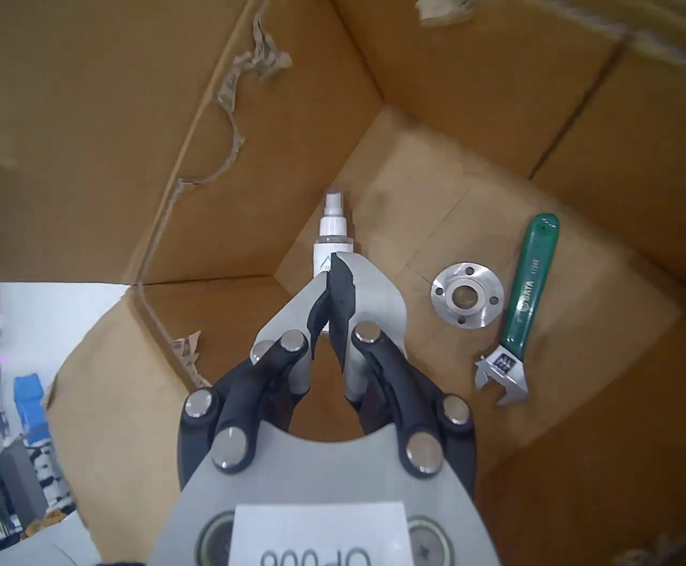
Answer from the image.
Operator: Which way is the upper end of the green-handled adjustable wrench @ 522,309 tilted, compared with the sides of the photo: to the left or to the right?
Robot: Right
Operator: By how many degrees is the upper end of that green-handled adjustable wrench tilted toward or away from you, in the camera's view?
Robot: Toward by 8 deg
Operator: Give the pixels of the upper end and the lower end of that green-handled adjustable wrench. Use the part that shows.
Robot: 547,213 and 494,402
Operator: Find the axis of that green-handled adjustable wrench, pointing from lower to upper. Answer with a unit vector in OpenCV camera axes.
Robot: [0.18, -0.97, -0.18]
